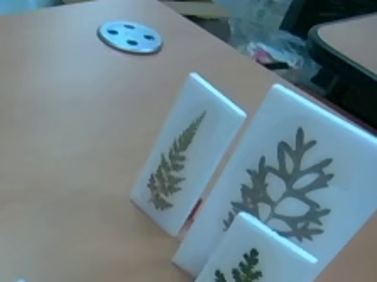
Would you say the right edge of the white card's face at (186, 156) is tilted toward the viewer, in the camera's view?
Yes.

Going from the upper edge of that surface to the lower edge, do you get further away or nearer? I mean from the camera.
Further away.

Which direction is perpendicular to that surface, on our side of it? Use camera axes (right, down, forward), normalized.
x=-0.59, y=0.12, z=-0.80

